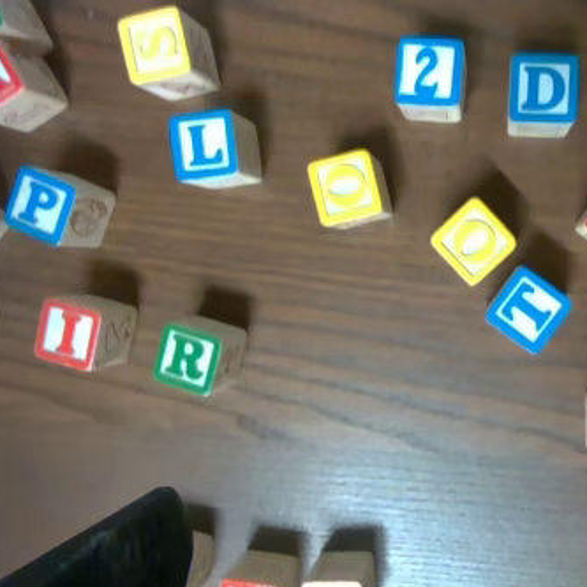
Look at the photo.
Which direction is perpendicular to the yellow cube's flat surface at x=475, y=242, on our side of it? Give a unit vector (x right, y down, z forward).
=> [-0.33, 0.06, -0.94]
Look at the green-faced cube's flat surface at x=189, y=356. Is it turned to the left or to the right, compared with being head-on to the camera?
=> left
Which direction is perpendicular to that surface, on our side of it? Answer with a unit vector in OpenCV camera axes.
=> [-0.32, 0.04, -0.95]
